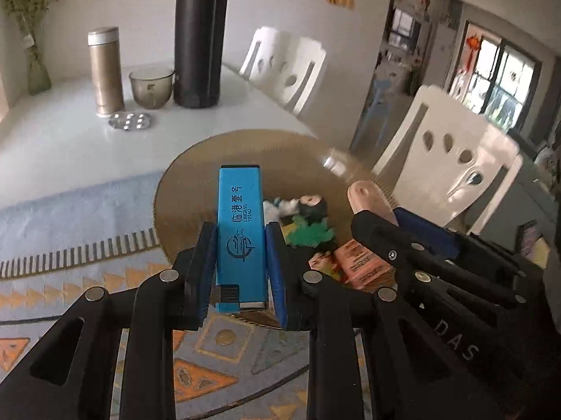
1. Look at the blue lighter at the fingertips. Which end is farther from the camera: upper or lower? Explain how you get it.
Ends: upper (x=238, y=164); lower (x=244, y=313)
Axis, lower to upper (right, down, forward): [-0.12, -0.88, 0.46]
Result: the upper end
